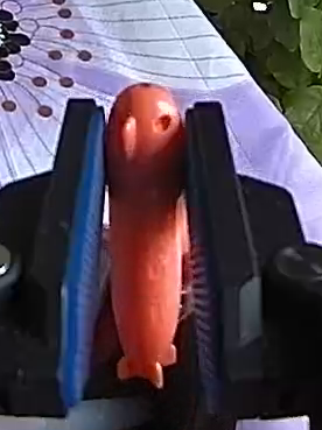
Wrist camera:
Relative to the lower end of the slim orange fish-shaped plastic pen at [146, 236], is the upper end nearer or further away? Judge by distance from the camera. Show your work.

Ends: upper [144, 84]; lower [148, 387]
Axis, lower to upper (right, down, forward): x=-0.01, y=-0.93, z=-0.38
Result: Nearer

